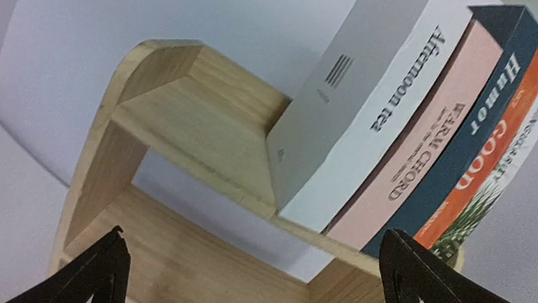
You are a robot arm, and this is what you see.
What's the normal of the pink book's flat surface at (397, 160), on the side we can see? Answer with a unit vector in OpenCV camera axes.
x=0.04, y=0.44, z=-0.90
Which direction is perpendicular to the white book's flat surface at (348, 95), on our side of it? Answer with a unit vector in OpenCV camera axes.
x=-0.84, y=-0.44, z=-0.31
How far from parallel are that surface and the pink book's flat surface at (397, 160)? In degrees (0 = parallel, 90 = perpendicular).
87°
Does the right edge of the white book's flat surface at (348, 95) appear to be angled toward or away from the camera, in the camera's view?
toward the camera
